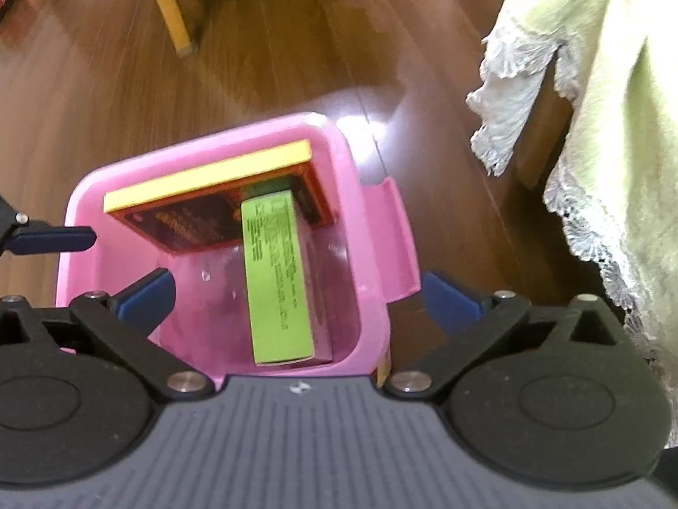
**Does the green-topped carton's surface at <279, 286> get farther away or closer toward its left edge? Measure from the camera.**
Farther away.

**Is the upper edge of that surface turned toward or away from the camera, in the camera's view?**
Away.

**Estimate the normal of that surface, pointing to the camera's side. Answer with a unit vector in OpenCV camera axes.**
[-0.17, -0.29, -0.94]

